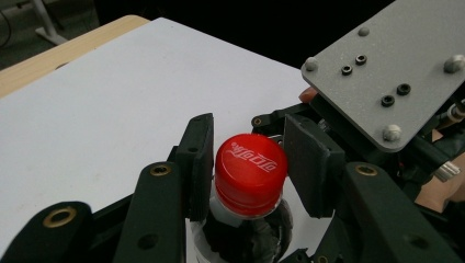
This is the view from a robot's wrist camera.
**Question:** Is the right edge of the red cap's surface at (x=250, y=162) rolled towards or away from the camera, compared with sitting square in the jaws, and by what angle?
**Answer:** Away from the camera by 4°.

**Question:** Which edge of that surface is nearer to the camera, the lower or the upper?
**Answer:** The lower edge.

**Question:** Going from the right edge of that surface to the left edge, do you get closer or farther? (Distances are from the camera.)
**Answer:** Closer.

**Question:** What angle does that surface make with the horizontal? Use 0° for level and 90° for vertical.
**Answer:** 4°.

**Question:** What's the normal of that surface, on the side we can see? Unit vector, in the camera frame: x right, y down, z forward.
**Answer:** [0.07, -0.68, -0.73]

